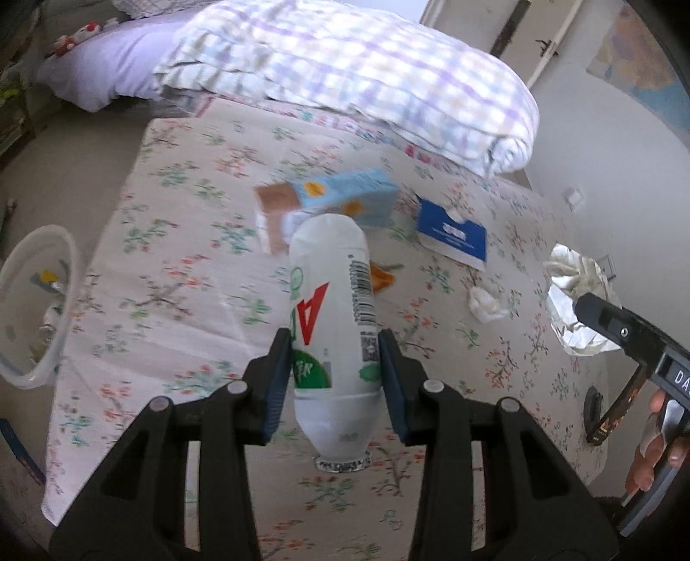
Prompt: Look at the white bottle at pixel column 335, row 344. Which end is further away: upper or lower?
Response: The upper end

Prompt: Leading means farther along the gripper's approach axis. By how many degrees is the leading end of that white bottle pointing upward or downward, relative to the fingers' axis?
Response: Upward by 52°

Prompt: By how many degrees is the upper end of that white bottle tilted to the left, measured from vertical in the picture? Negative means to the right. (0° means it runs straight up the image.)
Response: 3

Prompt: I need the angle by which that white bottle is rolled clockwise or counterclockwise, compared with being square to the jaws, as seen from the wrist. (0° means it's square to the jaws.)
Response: Counterclockwise by 4°

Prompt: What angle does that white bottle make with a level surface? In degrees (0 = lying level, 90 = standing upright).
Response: 6°

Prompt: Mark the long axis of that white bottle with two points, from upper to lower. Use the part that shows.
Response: column 328, row 214 and column 342, row 472

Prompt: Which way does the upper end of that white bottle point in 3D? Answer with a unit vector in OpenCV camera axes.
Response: x=-0.07, y=-0.94, z=0.35

